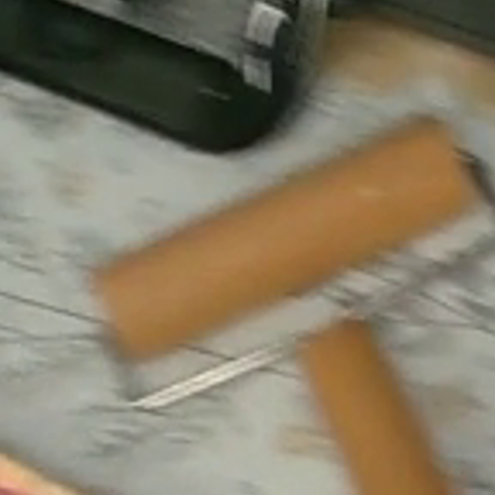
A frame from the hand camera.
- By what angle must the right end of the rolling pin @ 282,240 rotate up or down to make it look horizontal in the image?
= Turn it down by 26 degrees
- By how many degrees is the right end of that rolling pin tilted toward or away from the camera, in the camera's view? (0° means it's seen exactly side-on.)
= Away by 1 degree
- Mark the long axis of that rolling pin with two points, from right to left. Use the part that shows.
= 464,152 and 104,326
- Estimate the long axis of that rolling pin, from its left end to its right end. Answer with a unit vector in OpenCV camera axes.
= x=0.90, y=-0.43, z=0.00
